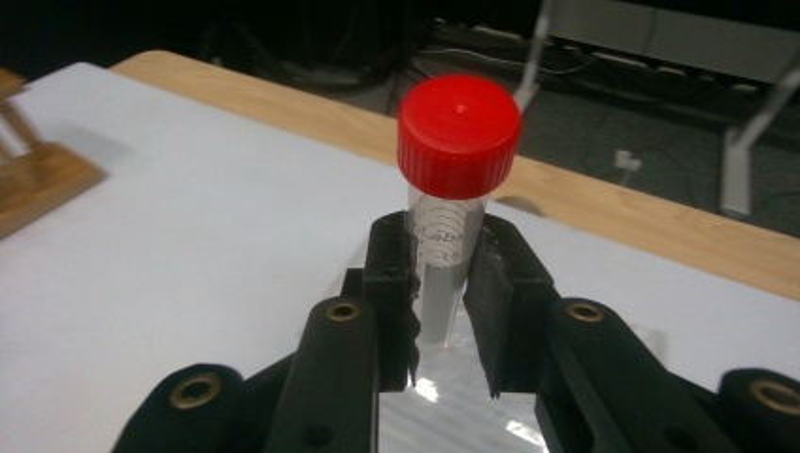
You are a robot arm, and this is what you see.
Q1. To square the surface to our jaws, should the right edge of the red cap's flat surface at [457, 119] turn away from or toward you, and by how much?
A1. turn it 2 degrees away from me

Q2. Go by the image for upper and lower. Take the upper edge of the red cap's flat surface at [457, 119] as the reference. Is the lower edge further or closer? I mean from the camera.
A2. closer

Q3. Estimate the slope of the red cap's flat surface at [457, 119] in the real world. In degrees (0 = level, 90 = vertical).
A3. 11 degrees

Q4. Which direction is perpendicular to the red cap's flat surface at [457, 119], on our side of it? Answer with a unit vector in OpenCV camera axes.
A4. x=-0.03, y=-0.52, z=-0.86

